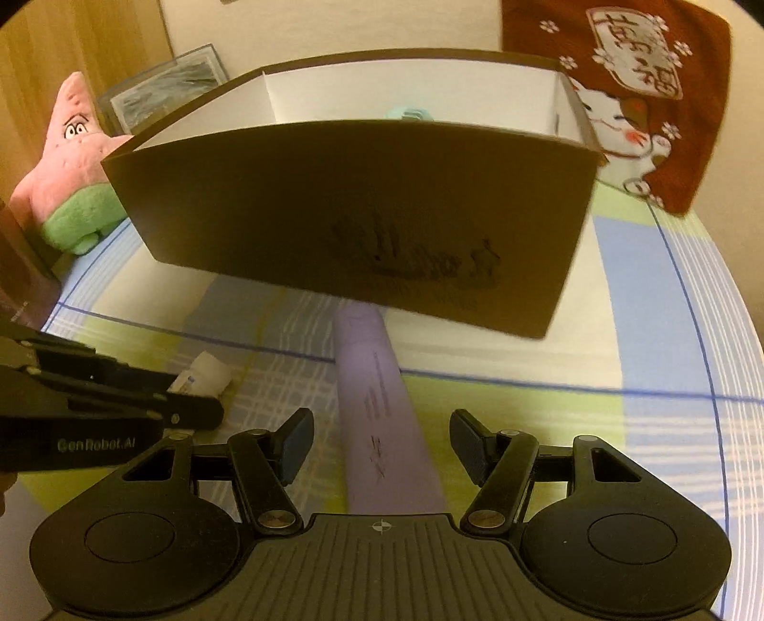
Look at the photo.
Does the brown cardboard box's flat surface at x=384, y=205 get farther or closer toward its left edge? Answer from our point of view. farther
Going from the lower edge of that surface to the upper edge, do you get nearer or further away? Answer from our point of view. nearer
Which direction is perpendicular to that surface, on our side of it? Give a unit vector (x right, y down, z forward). x=-0.35, y=0.75, z=-0.56
